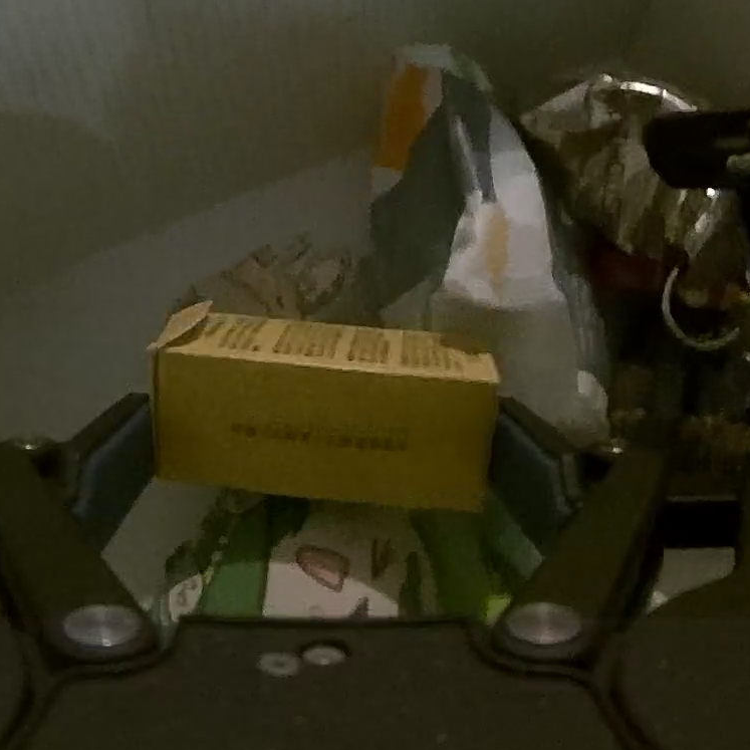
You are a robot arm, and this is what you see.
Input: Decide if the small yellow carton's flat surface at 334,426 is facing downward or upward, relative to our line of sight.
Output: Downward.
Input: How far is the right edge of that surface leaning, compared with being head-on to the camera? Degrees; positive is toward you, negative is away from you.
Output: 8
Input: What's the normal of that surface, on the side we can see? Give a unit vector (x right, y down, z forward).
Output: (-0.07, 0.28, -0.96)
